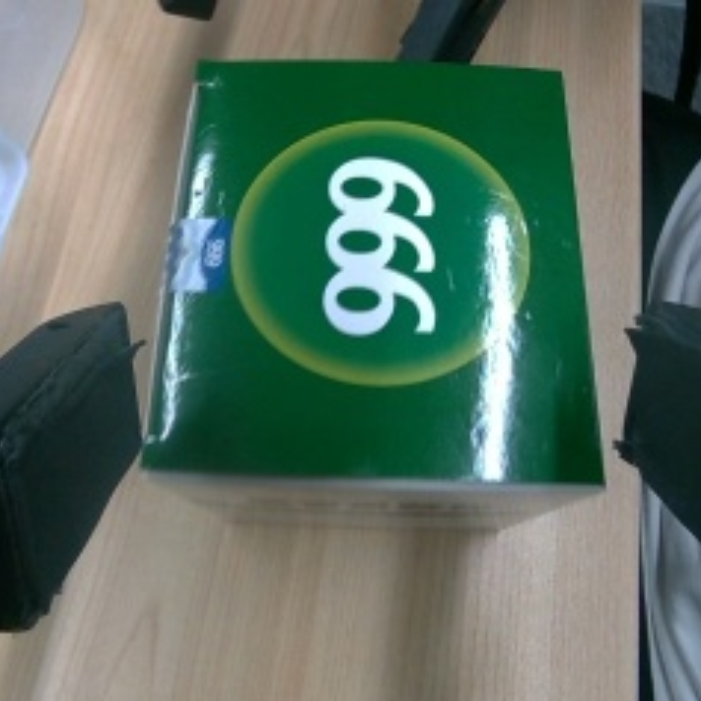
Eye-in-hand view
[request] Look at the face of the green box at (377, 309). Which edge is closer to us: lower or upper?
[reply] Lower
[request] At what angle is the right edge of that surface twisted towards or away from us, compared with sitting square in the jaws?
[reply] Towards by 1 degree
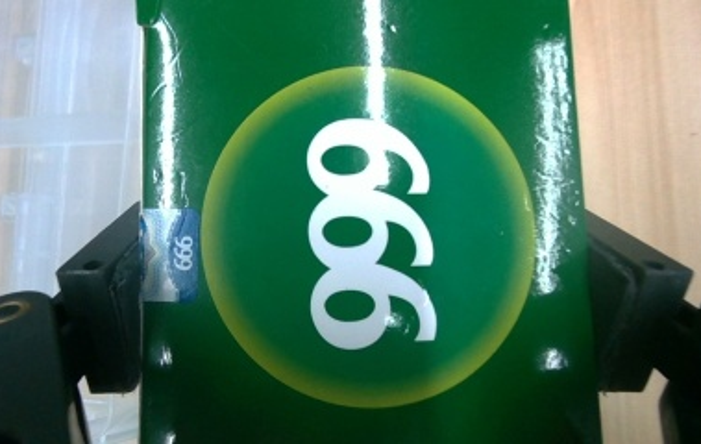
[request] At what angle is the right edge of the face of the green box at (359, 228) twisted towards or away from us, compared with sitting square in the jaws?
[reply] Towards by 1 degree
